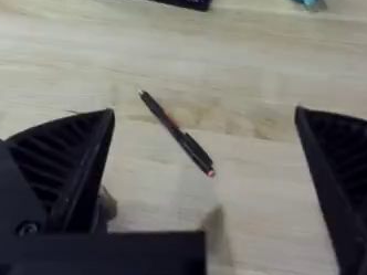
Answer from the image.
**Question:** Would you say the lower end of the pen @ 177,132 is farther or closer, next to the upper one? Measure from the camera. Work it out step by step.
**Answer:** Ends: lower 215,174; upper 138,90
Axis, upper to lower (right, down, forward): x=0.64, y=0.68, z=-0.35
Result: Closer

